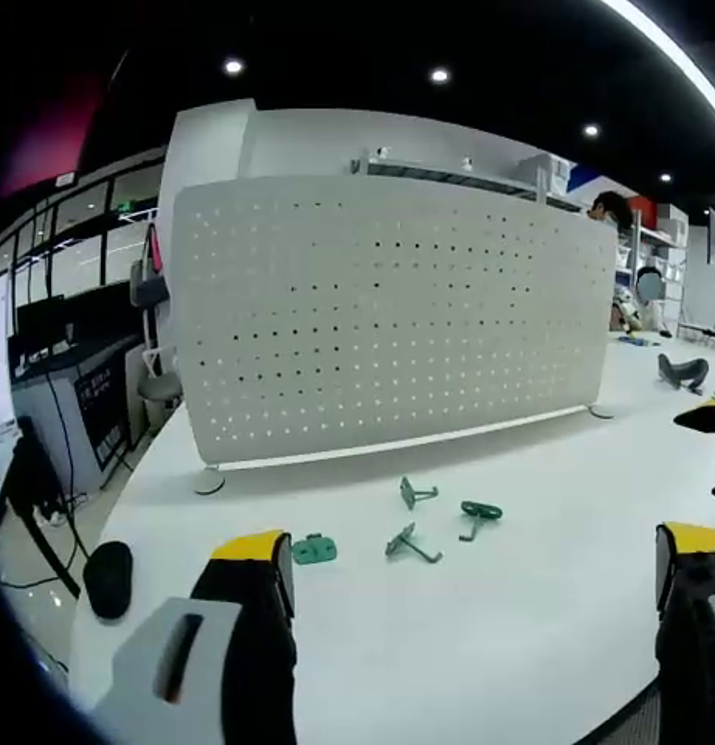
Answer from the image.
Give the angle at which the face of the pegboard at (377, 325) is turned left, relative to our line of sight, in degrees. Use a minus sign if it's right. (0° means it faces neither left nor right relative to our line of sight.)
-12

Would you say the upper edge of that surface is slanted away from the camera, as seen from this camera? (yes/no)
No

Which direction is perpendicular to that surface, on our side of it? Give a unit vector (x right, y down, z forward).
[0.16, 0.28, -0.95]

